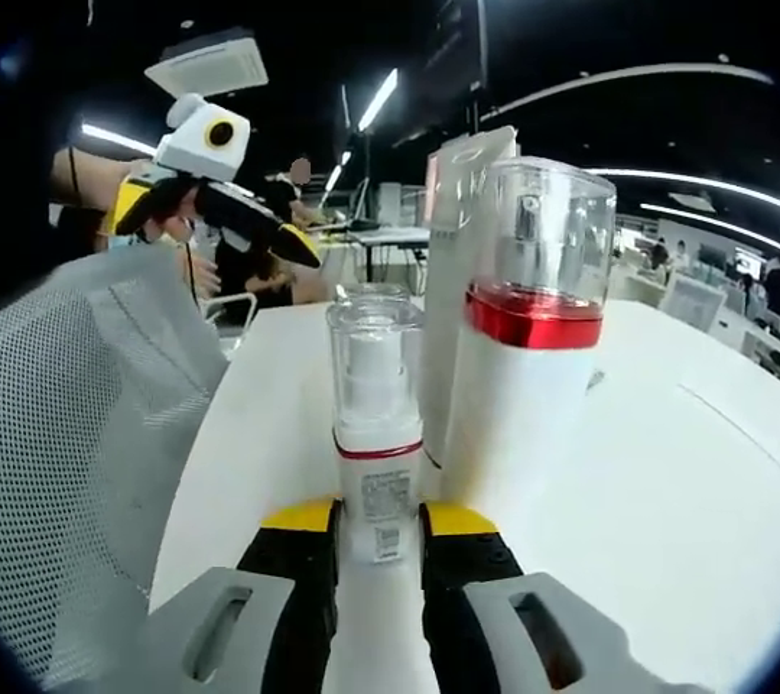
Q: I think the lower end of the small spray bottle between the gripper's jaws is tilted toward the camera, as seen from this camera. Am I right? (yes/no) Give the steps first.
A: Ends: lower (x=385, y=561); upper (x=365, y=296)
Axis, upper to lower (right, down, forward): (0.05, 0.98, 0.18)
Result: No.
